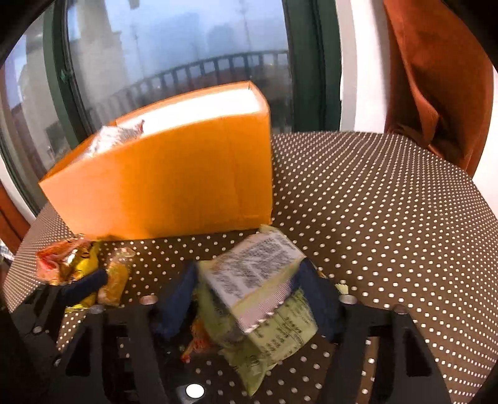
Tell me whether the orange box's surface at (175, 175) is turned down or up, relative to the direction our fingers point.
Down.
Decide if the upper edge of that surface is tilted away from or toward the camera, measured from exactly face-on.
Toward.
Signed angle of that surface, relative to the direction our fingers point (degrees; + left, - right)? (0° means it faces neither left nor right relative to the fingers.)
-4
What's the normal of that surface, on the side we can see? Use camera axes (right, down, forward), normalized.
x=0.06, y=0.68, z=-0.73
